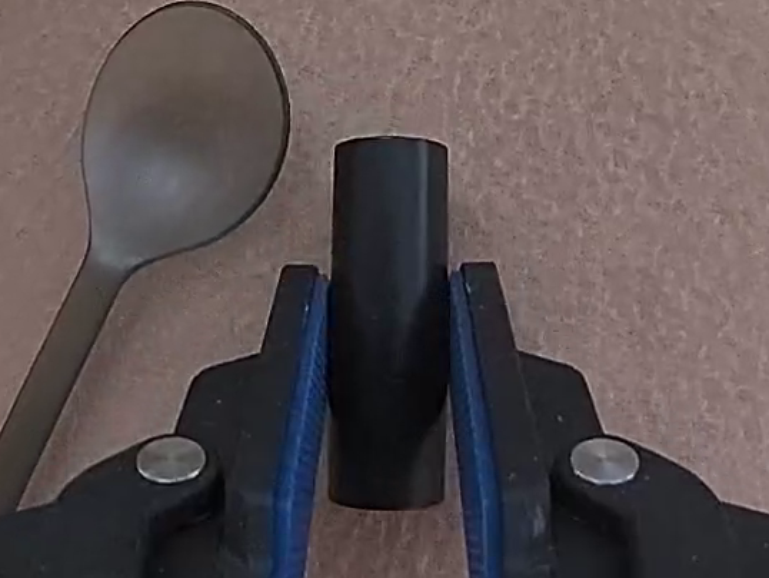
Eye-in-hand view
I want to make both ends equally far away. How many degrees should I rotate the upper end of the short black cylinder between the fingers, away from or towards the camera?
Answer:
Turn it 3 deg away from the camera.
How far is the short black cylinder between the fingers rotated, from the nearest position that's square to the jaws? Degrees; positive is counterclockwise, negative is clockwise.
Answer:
-1
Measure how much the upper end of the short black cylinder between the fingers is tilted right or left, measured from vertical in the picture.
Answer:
1 deg right.
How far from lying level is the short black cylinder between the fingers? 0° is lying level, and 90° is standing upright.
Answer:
6 deg.
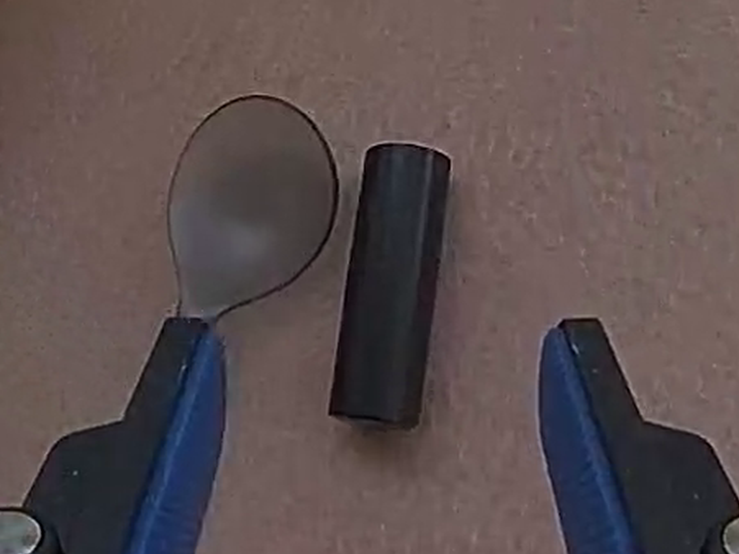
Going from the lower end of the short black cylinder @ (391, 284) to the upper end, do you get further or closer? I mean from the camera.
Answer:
Further.
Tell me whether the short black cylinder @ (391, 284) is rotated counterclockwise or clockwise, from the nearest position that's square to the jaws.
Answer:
Clockwise.
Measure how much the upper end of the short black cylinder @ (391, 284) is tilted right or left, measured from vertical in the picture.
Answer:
8 deg right.
